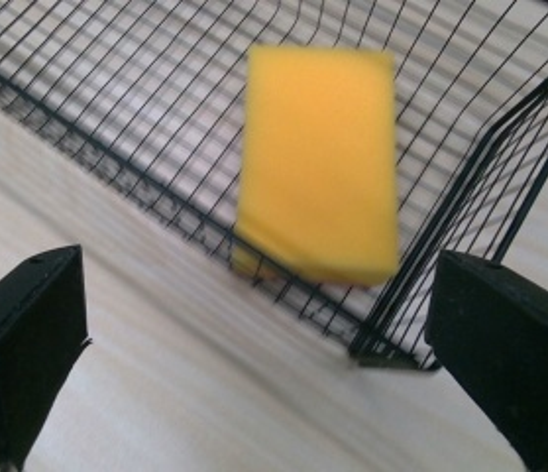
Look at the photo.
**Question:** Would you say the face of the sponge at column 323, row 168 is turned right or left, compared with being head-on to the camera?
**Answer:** Right

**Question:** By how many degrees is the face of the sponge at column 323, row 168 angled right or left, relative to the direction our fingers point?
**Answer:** 3° left

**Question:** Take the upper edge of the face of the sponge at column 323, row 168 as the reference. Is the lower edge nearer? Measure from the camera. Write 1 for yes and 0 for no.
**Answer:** 1

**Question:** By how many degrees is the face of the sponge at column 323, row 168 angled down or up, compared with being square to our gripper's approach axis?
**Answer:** 34° up

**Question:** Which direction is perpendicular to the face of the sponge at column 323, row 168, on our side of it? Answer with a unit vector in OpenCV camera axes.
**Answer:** (0.10, -0.27, -0.96)

